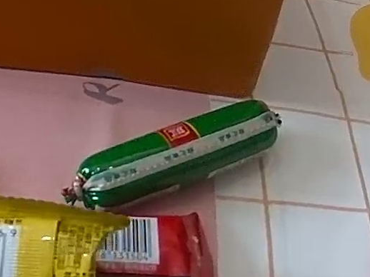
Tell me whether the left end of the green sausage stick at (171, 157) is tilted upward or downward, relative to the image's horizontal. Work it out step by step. Ends: left (62, 194); right (280, 119)
Result: Downward
